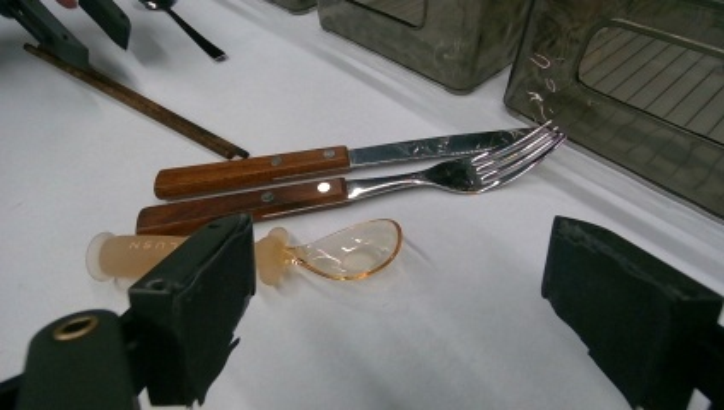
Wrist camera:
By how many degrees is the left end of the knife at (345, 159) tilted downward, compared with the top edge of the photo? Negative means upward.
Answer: 8
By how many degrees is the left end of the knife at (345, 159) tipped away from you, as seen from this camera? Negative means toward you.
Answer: -5
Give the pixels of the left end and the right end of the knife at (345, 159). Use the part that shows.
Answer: (153, 186) and (534, 134)
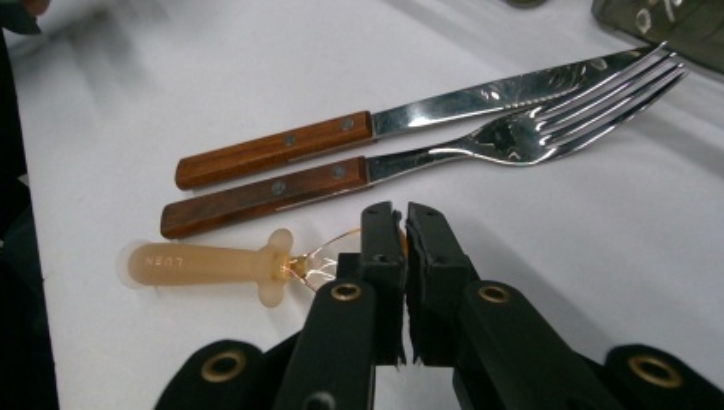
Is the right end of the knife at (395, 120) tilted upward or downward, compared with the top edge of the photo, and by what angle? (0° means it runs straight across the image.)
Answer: 14° up.
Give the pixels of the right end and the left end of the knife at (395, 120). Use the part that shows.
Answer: (658, 55) and (174, 176)
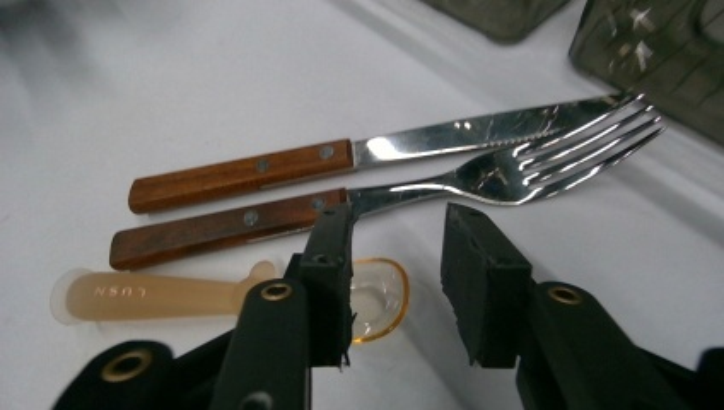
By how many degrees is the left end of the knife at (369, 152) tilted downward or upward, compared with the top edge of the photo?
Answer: 10° down.
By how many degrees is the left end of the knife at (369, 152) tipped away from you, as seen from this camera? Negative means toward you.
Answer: 3
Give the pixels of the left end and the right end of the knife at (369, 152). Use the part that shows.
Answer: (126, 197) and (628, 105)
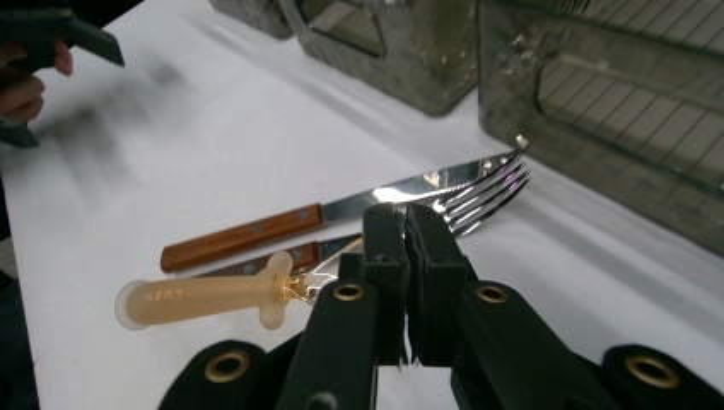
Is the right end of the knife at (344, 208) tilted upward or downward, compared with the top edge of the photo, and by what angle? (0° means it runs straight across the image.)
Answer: 16° up.
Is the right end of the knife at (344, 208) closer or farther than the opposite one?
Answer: Closer.
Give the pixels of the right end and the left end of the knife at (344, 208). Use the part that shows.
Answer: (521, 157) and (159, 260)
